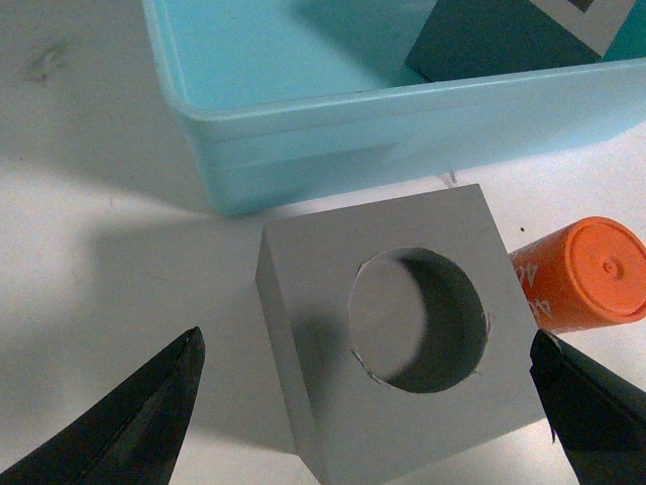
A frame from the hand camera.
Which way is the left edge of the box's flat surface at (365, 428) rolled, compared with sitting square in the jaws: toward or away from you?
Toward.

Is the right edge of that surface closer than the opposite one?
No.

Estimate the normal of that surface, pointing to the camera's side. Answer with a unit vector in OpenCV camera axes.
x=0.19, y=-0.34, z=-0.92

